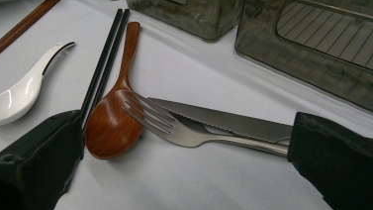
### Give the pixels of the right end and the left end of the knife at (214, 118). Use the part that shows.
(290, 138) and (148, 100)

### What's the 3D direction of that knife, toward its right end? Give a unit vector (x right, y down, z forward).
[0.95, 0.24, -0.20]

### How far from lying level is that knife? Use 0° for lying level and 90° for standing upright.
1°

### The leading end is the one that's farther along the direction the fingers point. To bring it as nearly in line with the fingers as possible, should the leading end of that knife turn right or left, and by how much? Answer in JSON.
{"turn": "right", "degrees": 68}

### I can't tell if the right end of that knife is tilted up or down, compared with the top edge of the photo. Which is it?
down

